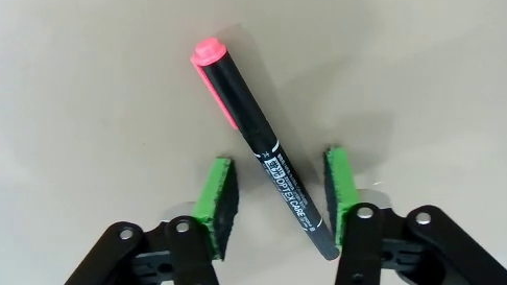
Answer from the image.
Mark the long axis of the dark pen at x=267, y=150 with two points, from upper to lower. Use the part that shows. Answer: x=201, y=42 and x=335, y=258
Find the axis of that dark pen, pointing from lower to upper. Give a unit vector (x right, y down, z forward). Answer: (-0.45, -0.71, -0.55)
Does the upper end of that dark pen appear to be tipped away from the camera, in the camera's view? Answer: nope
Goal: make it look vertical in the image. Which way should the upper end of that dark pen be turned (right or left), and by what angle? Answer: turn it 32° right
